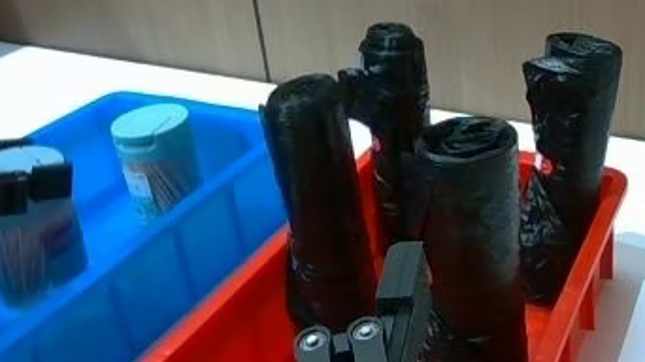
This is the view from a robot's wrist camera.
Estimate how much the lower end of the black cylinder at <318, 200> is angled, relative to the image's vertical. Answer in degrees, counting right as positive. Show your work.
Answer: Ends: lower <340, 330>; upper <298, 77>
Result: 9
